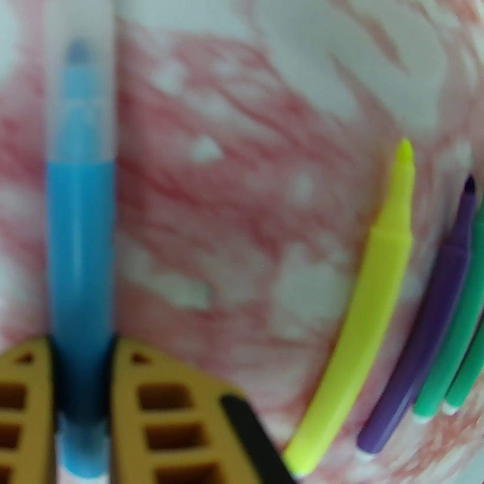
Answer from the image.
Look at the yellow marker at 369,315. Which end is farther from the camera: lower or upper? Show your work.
Ends: lower 290,473; upper 406,139
Axis, upper to lower (right, down, forward): (-0.19, 0.96, 0.20)
Result: Lower
